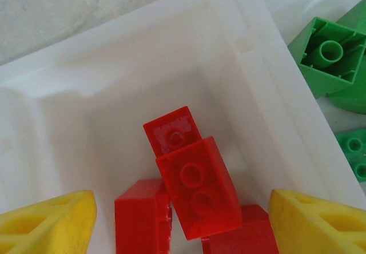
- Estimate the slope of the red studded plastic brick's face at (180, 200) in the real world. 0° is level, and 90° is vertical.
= 1 degree
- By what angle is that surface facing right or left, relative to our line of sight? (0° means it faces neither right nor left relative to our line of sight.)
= 5 degrees left
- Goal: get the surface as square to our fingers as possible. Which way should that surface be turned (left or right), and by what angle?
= Turn it 6 degrees right
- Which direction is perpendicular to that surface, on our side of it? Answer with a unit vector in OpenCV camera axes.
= (-0.08, -0.08, -0.99)
